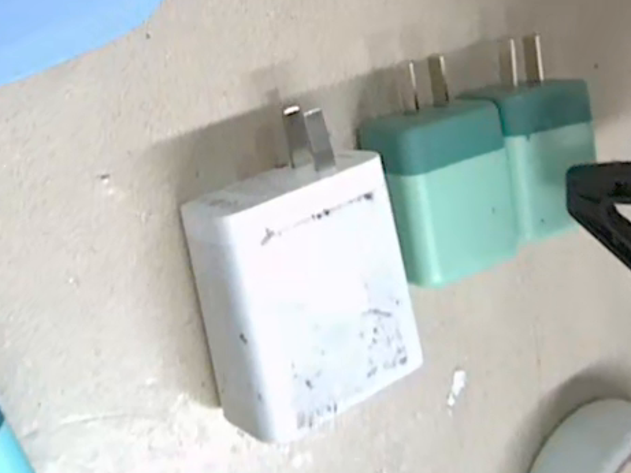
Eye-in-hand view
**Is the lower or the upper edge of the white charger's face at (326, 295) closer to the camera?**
upper

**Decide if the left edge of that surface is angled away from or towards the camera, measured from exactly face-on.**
towards

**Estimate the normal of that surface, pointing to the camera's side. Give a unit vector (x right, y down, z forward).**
[0.54, 0.11, -0.83]

